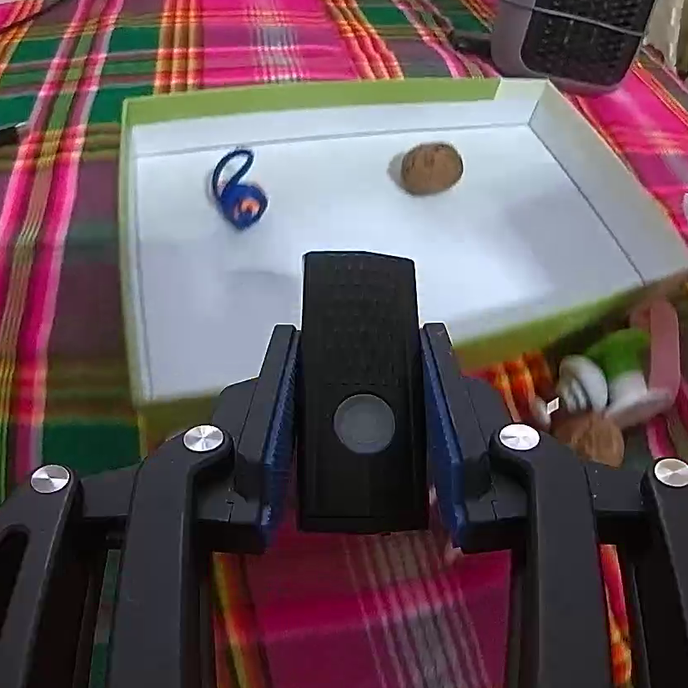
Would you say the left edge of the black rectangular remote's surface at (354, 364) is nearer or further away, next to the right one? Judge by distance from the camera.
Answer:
nearer
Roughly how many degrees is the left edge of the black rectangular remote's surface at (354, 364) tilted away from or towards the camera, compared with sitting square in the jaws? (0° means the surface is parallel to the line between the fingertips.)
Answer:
9° towards the camera
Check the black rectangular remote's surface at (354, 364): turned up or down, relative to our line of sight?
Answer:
up
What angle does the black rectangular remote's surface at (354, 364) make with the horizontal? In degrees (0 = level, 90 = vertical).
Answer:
11°
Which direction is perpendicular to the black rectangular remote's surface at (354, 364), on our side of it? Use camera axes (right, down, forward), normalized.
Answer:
x=0.14, y=-0.30, z=-0.94
